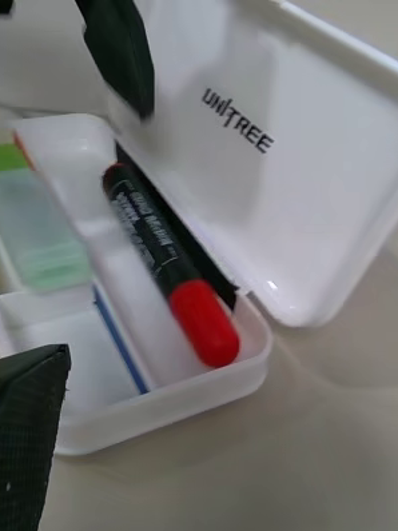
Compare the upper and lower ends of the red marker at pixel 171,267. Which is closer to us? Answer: Lower.
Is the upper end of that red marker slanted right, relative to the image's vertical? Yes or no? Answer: No.
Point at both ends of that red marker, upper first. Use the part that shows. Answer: 110,167 and 229,363
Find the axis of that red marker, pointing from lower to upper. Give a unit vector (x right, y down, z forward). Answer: x=-0.42, y=-0.63, z=0.66
